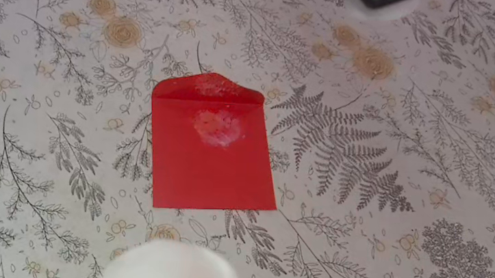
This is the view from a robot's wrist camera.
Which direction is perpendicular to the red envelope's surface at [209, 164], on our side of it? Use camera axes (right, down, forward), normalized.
(0.25, -0.56, -0.79)
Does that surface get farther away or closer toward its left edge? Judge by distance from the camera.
closer
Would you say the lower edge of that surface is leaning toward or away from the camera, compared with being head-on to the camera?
toward
